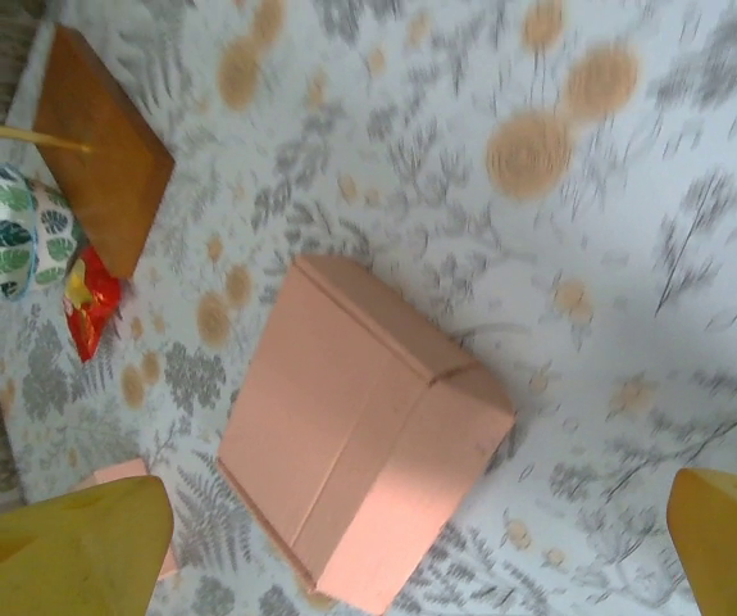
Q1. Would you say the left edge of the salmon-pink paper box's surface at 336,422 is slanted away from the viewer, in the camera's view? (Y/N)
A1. Y

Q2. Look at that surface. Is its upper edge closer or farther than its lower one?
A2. Closer.

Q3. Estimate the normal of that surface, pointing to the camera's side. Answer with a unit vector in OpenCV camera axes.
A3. (-0.65, 0.07, -0.76)

